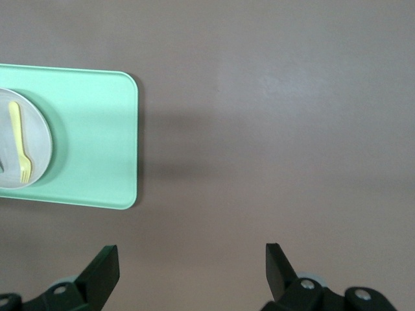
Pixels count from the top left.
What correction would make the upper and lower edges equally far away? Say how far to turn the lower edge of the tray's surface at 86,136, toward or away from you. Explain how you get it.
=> Normal (right, down, forward): (-0.09, 0.21, -0.97)
Result: Turn it toward me by 10 deg
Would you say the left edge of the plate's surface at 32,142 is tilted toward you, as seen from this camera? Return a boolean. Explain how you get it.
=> Normal (right, down, forward): (-0.07, 0.22, -0.97)
Result: False
